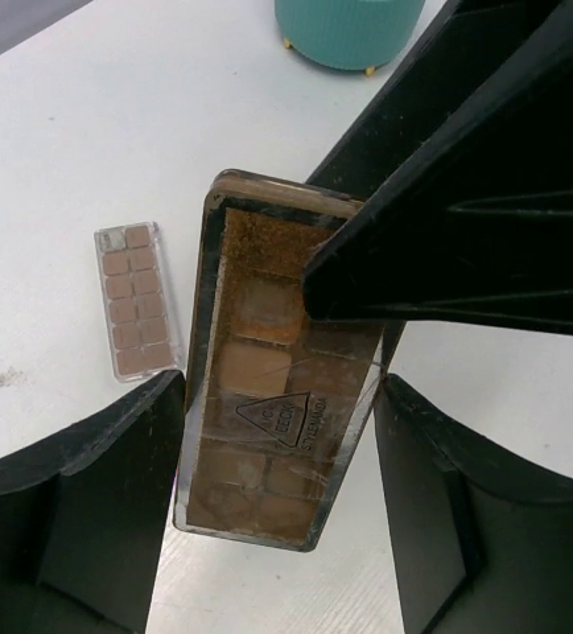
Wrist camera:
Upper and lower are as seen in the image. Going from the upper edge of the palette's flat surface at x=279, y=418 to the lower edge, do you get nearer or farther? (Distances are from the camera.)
Farther.

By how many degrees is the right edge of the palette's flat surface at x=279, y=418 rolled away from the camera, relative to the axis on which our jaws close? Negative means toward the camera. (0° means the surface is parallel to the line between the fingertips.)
-1

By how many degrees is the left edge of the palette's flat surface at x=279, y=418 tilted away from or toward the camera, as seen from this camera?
Away by 4°.

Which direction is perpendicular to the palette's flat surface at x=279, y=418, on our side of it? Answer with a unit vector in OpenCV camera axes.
[-0.04, 0.43, -0.90]

